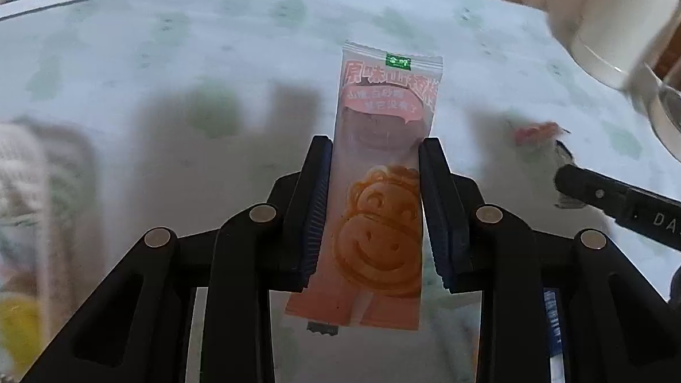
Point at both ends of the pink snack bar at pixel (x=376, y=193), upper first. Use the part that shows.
(x=385, y=46) and (x=365, y=338)
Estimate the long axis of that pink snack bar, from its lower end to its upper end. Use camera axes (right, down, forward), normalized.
x=0.11, y=-0.96, z=0.27
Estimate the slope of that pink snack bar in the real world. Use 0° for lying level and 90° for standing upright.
17°
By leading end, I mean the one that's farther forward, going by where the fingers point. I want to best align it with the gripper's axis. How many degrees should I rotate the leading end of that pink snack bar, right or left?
turn it 5° left
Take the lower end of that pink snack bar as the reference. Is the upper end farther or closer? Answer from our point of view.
farther
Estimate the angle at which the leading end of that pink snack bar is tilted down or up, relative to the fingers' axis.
36° up
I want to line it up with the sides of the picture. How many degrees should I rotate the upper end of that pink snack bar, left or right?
turn it 4° left
